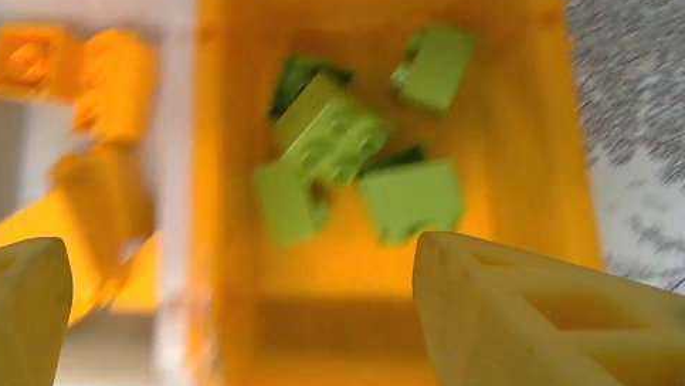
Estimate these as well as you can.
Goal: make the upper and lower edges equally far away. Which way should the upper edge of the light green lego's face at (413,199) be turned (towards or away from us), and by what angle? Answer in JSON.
{"turn": "away", "degrees": 8}
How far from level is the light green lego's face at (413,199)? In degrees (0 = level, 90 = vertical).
8°
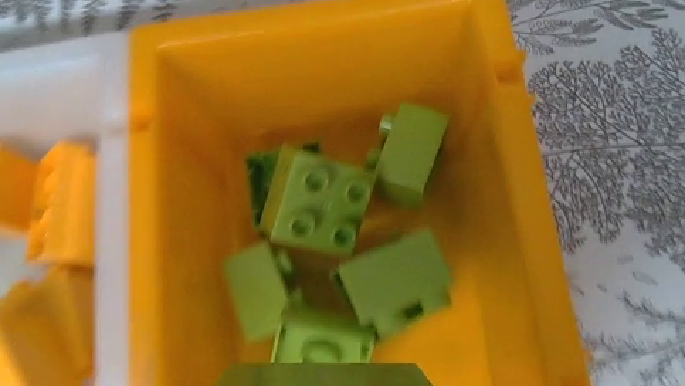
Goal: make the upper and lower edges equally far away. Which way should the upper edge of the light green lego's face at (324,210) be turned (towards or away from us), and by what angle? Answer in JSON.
{"turn": "towards", "degrees": 6}
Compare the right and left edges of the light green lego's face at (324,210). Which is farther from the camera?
Right
